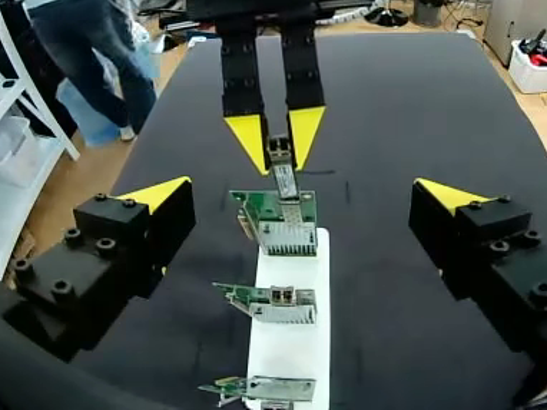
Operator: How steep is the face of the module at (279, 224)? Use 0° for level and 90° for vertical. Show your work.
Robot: Normal (right, down, forward): [-0.13, 0.87, -0.48]
Up: [-0.13, -0.48, -0.87]
Result: 89°.
